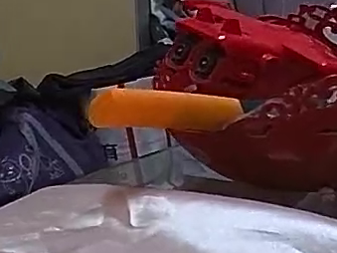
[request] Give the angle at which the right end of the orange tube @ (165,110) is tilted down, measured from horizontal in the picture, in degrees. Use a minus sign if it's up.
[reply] 4
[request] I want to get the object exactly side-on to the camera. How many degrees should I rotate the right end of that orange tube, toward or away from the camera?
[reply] turn it toward the camera by 33°
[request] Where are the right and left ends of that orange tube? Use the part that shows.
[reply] (244,118) and (87,107)
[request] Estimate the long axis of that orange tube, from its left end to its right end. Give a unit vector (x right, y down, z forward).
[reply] [0.84, 0.07, 0.54]
